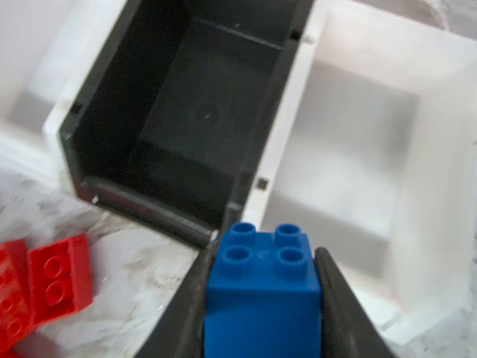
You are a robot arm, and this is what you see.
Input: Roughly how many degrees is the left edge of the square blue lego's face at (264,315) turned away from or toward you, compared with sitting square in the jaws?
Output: 0 degrees
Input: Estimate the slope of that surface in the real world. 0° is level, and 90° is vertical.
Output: 18 degrees
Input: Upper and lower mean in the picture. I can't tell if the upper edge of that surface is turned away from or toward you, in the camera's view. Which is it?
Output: toward
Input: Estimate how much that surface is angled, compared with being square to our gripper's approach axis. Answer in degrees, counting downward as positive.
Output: -25
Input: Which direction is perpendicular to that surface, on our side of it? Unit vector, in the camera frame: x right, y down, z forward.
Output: x=-0.08, y=0.27, z=-0.96
